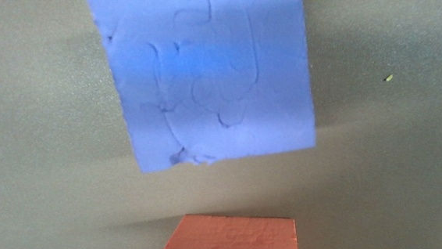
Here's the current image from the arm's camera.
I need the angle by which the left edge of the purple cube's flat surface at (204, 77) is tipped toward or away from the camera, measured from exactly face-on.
6° away from the camera
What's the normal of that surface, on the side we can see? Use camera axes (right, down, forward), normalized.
(-0.06, 0.16, -0.99)
